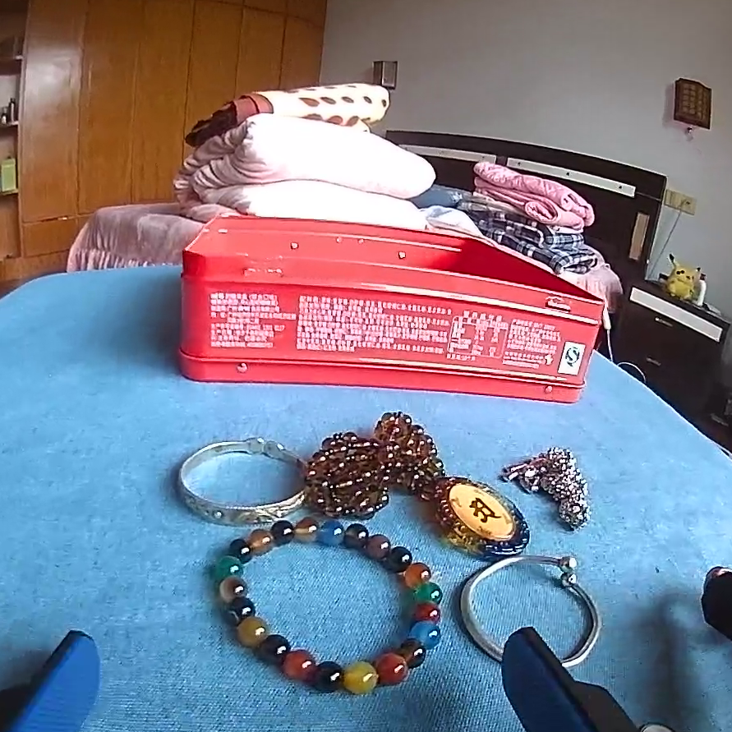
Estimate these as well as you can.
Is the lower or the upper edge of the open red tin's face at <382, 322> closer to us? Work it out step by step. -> Normal (right, down, forward): (0.19, 0.36, -0.91)
Result: upper
